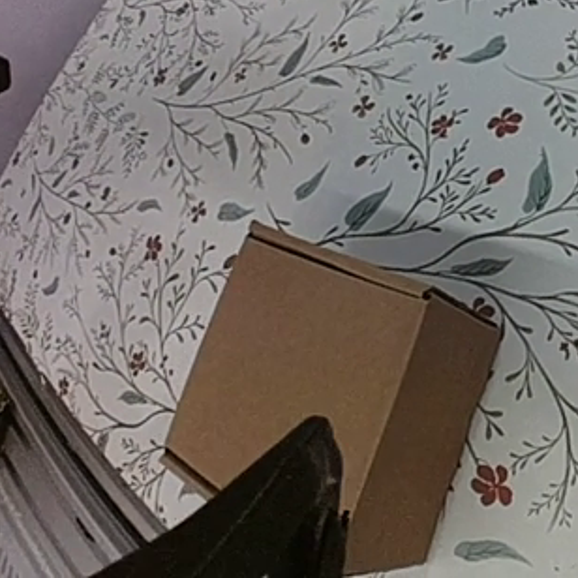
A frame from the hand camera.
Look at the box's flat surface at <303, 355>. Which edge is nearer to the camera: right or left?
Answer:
Right.
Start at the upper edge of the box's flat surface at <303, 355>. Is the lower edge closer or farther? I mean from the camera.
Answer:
Closer.
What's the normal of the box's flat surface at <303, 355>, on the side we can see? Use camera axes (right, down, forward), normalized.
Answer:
x=-0.64, y=-0.30, z=-0.71
